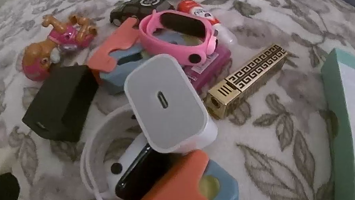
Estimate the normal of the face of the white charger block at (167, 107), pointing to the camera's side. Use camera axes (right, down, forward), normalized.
[-0.29, -0.26, -0.92]

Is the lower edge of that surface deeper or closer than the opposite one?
closer

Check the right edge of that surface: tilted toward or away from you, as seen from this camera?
toward me

